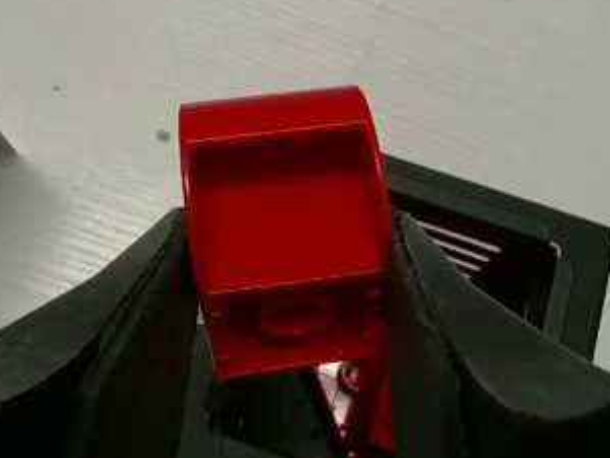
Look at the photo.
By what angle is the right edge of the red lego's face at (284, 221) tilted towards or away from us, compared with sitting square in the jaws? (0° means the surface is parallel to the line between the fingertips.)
away by 5°

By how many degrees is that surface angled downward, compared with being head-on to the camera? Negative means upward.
-10

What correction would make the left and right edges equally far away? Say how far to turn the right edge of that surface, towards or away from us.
turn it towards us by 2°

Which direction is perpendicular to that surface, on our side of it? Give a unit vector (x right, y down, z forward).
(0.06, -0.17, -0.98)

